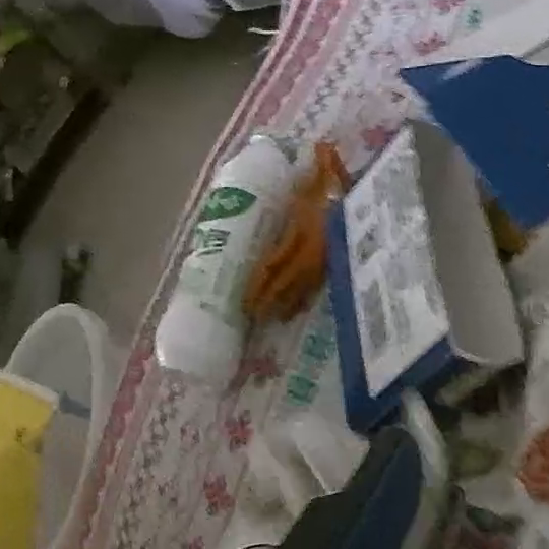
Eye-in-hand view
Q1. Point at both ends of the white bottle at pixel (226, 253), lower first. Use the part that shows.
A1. (185, 380) and (278, 129)

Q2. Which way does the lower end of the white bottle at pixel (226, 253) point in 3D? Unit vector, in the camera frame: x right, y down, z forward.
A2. x=-0.31, y=0.89, z=-0.33

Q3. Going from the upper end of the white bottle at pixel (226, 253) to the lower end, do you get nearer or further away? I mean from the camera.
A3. nearer

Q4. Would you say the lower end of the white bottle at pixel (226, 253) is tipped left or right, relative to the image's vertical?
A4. left

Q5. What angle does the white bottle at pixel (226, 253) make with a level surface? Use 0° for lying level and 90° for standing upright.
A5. 0°

